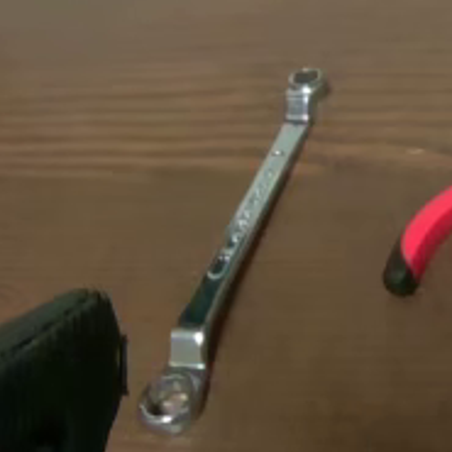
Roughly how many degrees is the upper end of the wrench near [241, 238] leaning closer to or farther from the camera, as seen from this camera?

farther by 36 degrees

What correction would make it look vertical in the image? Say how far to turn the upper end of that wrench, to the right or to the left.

turn it left by 25 degrees

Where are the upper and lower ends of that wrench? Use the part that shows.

[320, 71] and [151, 429]

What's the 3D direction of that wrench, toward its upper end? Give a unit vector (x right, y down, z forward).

[0.34, -0.75, 0.57]

